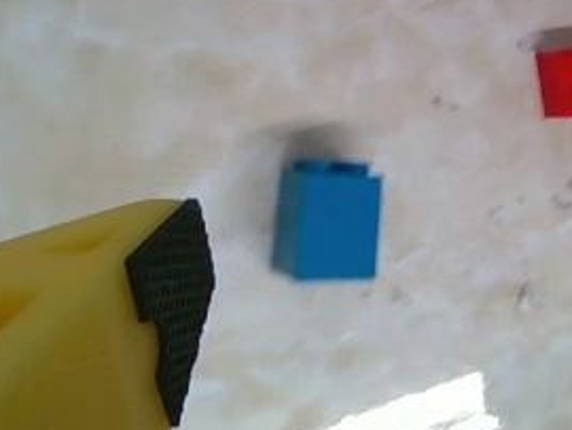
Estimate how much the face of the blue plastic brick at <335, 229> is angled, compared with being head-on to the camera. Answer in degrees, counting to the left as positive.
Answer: -20
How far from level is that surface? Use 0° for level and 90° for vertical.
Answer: 1 deg
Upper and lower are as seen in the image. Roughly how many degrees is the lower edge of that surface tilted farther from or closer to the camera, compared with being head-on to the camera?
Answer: 7 deg farther
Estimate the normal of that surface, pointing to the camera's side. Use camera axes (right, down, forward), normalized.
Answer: x=0.28, y=0.10, z=-0.95
